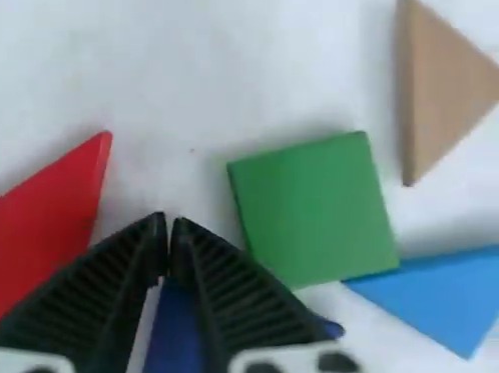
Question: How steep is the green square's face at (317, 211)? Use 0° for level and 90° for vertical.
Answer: 1°

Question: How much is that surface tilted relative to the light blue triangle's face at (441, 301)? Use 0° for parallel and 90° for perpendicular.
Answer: 3°

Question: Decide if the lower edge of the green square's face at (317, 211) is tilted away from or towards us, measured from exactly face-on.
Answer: away

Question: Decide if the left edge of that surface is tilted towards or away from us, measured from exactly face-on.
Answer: towards

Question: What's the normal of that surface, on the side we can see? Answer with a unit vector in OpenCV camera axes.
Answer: [0.08, 0.12, -0.99]

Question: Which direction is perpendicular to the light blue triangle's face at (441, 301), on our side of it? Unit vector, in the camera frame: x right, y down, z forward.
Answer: [0.09, 0.17, -0.98]

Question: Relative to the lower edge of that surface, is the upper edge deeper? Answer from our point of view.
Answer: nope

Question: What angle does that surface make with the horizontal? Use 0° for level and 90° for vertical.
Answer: 3°

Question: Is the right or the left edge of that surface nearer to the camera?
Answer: left

